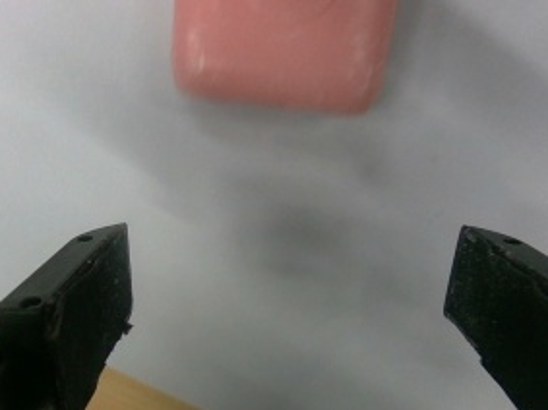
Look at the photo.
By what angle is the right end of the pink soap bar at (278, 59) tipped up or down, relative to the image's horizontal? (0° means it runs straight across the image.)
3° down.
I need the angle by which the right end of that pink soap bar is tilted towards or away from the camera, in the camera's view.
2° away.
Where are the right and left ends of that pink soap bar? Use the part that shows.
(386, 65) and (173, 53)
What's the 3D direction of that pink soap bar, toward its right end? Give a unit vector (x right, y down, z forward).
(1.00, 0.06, 0.04)
